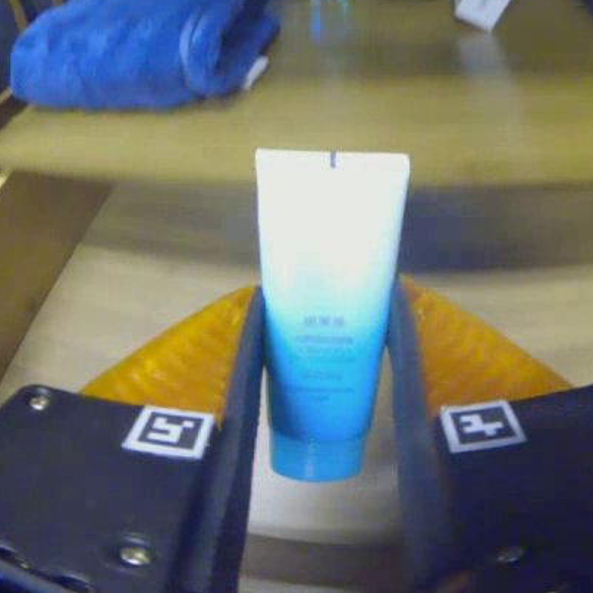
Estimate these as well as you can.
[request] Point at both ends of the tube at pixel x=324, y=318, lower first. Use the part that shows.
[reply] x=308, y=480 and x=338, y=151
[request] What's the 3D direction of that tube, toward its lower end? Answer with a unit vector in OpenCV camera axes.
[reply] [-0.06, 0.90, 0.43]
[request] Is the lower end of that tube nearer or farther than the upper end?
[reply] Farther.
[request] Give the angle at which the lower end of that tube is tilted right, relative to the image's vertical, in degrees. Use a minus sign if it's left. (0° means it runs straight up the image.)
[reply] -5
